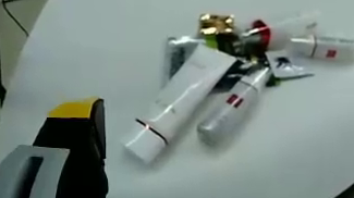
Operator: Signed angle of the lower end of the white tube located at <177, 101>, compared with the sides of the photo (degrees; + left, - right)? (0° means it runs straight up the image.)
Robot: 38
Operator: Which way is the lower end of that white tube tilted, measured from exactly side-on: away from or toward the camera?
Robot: toward
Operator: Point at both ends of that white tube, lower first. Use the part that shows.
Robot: <134, 155> and <219, 45>
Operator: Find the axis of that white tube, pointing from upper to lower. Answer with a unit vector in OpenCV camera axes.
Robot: x=-0.53, y=0.70, z=-0.48
